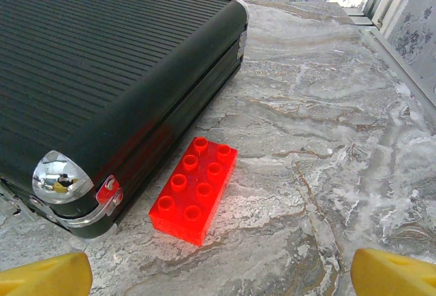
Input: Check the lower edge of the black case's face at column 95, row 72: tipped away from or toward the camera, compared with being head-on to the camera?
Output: toward
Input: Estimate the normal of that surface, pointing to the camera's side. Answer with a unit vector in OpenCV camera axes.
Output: (0.06, -0.66, -0.75)
